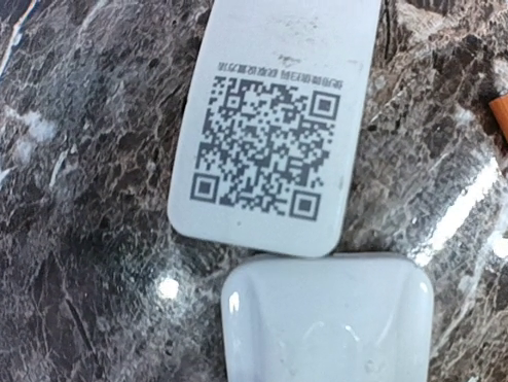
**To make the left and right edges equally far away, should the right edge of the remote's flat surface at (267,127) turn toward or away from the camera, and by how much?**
turn it away from the camera by 6°

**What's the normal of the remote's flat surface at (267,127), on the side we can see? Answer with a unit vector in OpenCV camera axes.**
[-0.15, -0.03, -0.99]

